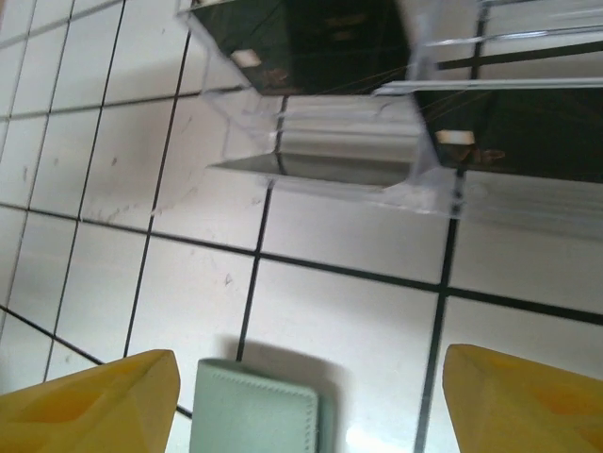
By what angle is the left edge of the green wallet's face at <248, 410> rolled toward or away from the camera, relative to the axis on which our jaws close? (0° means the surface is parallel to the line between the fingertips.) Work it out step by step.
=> Normal (right, down, forward): (-0.48, 0.00, -0.88)
Line between the fingertips: (1.00, -0.02, -0.01)
Result: 28 deg away.
